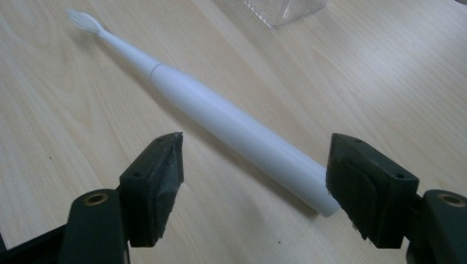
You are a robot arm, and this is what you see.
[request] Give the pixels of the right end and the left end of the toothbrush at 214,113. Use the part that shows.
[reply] 341,204 and 68,9
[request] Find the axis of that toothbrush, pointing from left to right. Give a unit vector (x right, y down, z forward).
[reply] x=0.80, y=0.57, z=-0.17
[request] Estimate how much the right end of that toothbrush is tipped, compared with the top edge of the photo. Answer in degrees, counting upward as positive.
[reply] -35
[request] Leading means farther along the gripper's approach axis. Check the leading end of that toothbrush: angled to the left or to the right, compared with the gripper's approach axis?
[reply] to the left
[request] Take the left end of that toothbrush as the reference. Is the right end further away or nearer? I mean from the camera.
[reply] nearer
